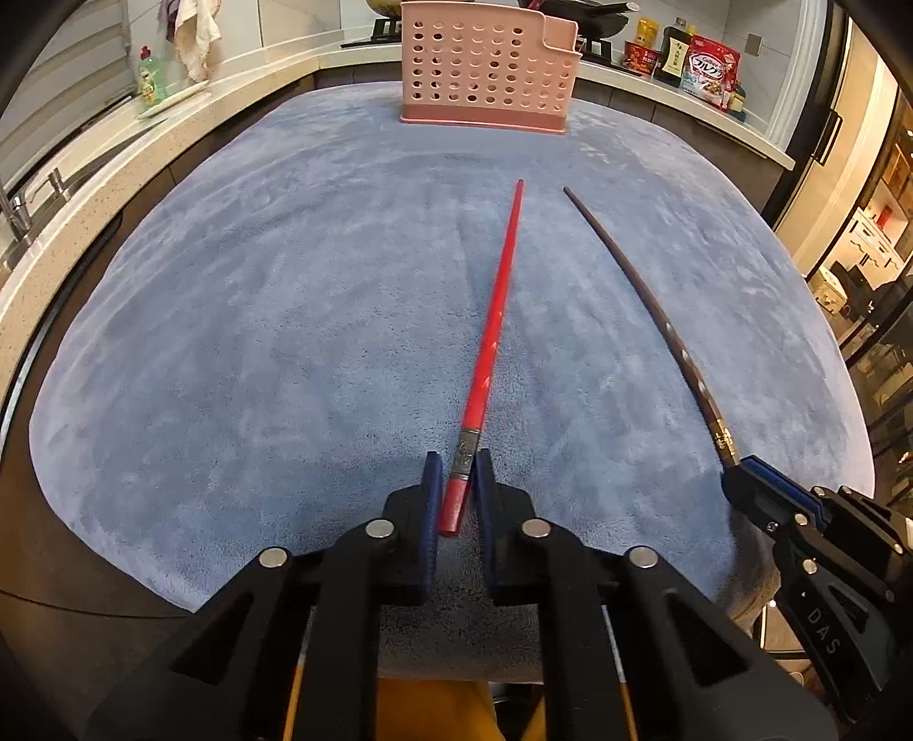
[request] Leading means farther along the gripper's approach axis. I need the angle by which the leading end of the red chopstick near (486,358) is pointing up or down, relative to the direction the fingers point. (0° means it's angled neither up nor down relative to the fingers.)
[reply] Up by 43 degrees
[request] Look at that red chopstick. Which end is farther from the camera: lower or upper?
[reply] Upper
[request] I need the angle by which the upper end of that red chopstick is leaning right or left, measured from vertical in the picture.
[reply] Right by 12 degrees
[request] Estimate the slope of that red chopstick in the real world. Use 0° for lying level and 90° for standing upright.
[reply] 0 degrees
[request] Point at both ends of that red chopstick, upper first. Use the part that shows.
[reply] (521,179) and (446,536)
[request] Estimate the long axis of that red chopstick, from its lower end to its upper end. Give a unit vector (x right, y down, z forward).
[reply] (0.22, -0.83, 0.52)
